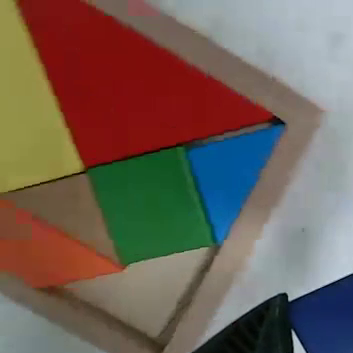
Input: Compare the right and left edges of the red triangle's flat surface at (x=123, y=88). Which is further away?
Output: The left edge.
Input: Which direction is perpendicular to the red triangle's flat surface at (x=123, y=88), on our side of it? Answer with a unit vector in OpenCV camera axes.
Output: x=-0.35, y=0.15, z=-0.93
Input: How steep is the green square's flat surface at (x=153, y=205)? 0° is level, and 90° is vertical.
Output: 1 deg.
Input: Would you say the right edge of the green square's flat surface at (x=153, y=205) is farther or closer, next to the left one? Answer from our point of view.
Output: Closer.
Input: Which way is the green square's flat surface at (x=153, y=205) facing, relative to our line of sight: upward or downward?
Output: Downward.
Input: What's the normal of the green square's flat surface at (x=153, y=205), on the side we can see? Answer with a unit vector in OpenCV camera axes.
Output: x=-0.36, y=0.17, z=-0.92
